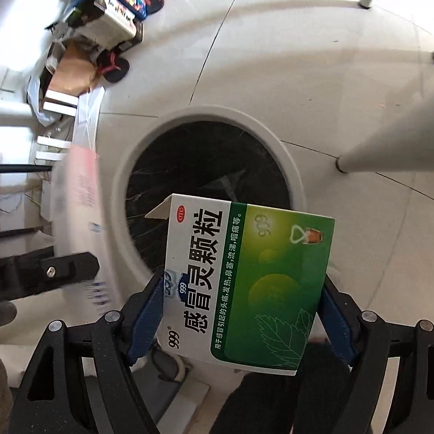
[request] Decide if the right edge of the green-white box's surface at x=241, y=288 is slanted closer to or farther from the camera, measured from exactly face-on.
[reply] closer
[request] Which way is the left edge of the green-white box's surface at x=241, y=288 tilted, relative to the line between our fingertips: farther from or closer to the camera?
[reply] farther
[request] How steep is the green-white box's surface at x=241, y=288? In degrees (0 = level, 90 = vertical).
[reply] 7°
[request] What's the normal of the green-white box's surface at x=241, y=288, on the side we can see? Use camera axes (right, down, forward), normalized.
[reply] [-0.27, -0.01, -0.96]
